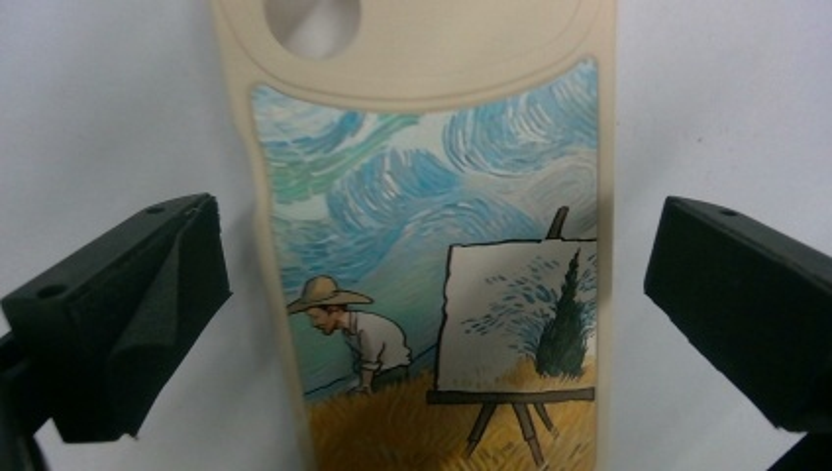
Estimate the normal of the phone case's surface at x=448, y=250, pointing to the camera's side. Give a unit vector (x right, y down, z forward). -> x=0.11, y=0.19, z=-0.97
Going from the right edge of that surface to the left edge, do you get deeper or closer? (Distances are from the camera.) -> Closer.
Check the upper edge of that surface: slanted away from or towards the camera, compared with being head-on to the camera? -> Towards the camera.
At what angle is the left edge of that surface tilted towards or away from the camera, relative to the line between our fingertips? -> Towards the camera by 6°.
